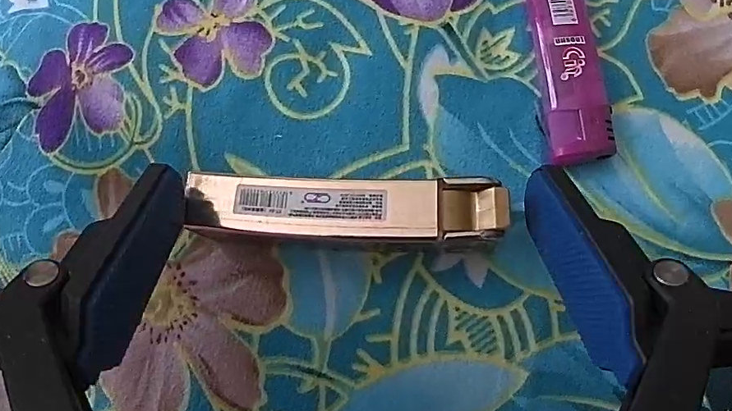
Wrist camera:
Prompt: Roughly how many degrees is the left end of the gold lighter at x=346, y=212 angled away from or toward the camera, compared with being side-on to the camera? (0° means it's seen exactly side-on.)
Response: Away from the camera by 5 degrees.

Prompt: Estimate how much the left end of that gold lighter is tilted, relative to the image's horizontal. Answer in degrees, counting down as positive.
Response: -3

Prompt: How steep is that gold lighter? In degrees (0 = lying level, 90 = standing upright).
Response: 1 degree.

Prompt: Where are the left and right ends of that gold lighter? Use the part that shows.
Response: x=184, y=198 and x=509, y=213

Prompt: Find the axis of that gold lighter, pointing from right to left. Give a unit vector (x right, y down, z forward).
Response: x=-1.00, y=-0.04, z=0.04

